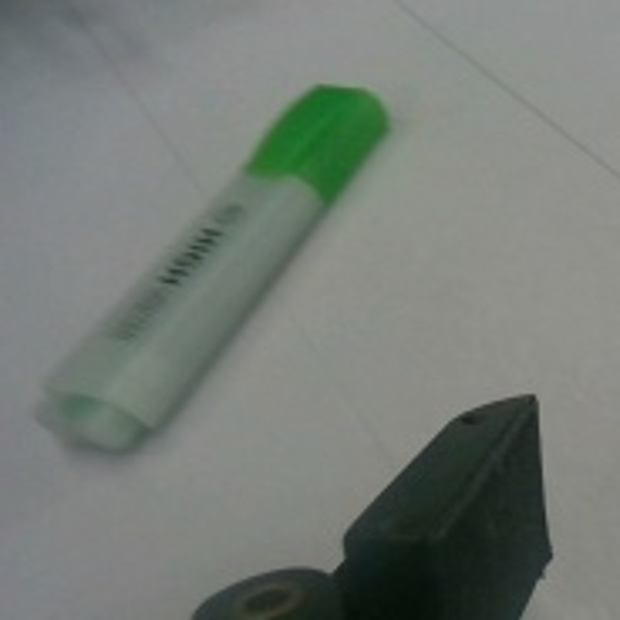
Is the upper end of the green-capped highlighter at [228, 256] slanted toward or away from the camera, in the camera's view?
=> Away.
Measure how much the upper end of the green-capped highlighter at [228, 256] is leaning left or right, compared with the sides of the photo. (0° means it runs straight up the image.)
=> 38 degrees right.
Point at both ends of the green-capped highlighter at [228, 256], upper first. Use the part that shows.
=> [361, 86] and [81, 444]
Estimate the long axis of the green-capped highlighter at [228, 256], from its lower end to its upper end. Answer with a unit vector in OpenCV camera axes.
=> (0.47, -0.77, 0.43)
